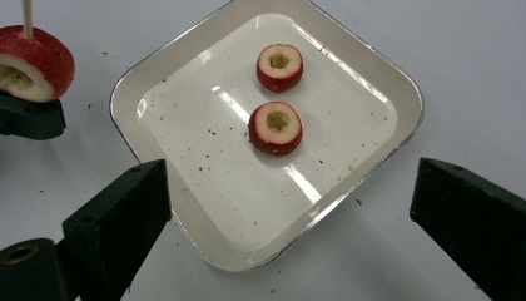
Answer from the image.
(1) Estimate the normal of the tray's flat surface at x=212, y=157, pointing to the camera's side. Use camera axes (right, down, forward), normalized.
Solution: (-0.12, -0.37, -0.92)
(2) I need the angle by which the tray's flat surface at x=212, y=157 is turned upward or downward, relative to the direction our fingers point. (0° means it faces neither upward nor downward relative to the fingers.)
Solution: 39 degrees up
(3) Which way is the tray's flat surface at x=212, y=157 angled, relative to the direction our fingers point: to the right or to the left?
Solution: left
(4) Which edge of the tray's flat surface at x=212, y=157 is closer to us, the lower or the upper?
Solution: lower
